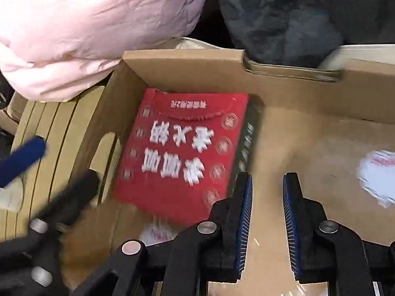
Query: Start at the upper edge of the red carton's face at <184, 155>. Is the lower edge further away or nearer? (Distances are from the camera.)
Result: nearer
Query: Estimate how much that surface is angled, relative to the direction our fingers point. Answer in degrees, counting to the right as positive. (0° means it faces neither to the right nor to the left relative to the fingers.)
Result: -17
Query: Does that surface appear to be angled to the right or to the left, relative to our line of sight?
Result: left
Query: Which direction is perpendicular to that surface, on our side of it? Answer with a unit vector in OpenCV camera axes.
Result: [-0.47, -0.27, -0.84]
